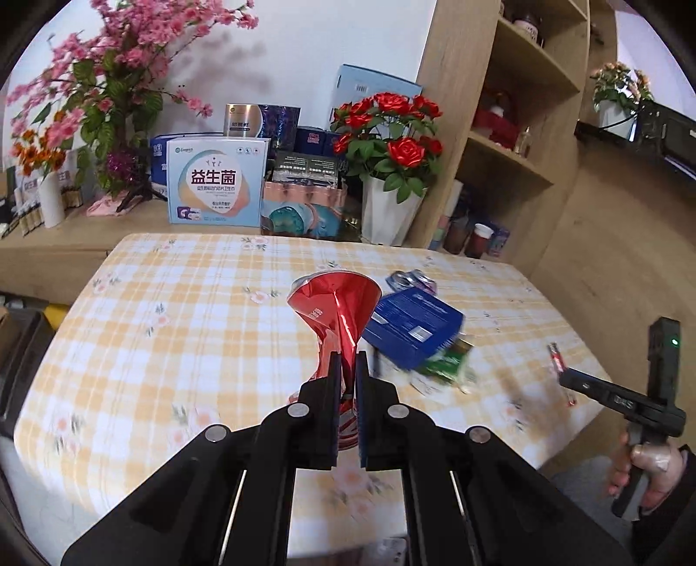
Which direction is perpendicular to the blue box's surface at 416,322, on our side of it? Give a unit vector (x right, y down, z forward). (0.14, -0.86, -0.50)
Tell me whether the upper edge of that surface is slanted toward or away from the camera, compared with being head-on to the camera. Away
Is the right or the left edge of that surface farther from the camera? Right
